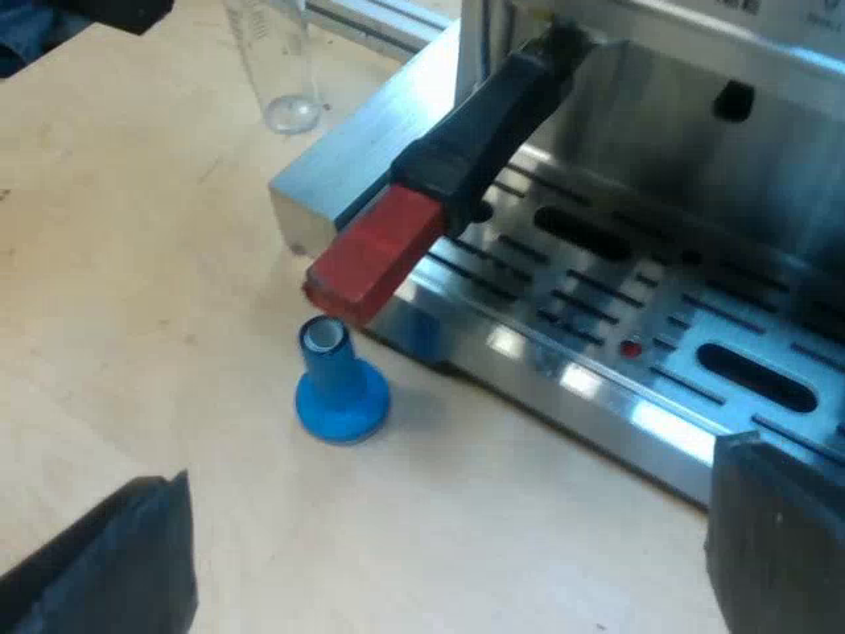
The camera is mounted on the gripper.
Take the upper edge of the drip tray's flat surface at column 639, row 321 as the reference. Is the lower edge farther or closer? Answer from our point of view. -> closer
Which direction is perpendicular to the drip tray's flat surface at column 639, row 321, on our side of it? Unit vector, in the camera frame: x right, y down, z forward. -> (-0.06, -0.59, -0.81)
